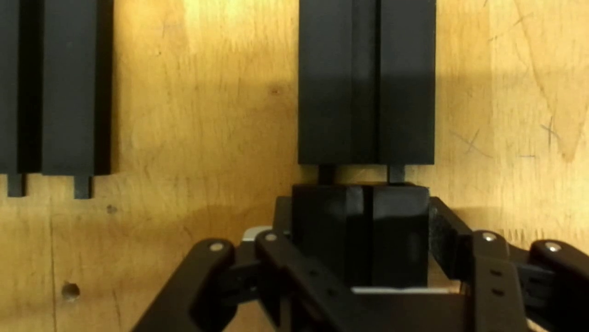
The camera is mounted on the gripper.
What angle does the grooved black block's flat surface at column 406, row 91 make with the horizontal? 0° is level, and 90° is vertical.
1 deg.
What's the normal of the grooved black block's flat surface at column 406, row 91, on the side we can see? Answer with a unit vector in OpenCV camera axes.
[-0.04, 0.00, -1.00]
